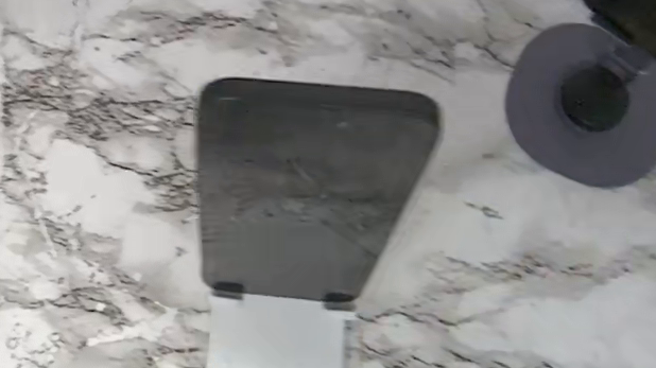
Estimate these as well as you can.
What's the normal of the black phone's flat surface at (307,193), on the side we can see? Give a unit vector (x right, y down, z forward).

(-0.03, 0.88, -0.48)

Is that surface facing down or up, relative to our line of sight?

Down

